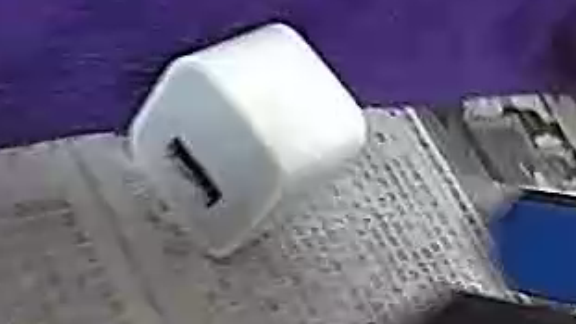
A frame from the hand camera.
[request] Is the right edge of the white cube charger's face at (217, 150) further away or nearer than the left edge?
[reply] Nearer.
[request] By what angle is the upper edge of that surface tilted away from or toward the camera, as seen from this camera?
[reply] Toward the camera by 21 deg.
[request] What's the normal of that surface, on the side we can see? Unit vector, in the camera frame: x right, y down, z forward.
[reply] x=-0.53, y=0.29, z=-0.80
